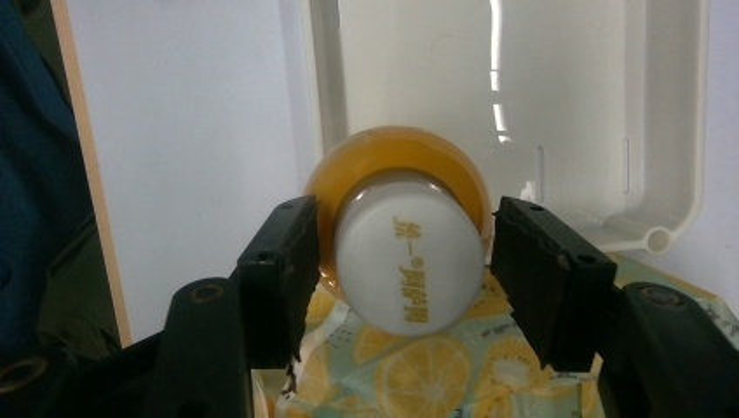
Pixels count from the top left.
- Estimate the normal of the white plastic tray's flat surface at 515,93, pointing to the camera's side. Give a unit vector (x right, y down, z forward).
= (0.01, 0.14, -0.99)
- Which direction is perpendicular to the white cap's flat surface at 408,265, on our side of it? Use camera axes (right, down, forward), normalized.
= (-0.02, 0.23, -0.97)
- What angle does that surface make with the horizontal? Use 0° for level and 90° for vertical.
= 4°
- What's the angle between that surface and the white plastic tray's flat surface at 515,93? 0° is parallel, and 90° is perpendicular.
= 5°
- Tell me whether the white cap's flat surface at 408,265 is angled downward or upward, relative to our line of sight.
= Downward
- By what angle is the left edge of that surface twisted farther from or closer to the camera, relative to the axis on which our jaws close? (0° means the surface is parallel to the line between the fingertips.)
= Farther from the camera by 2°
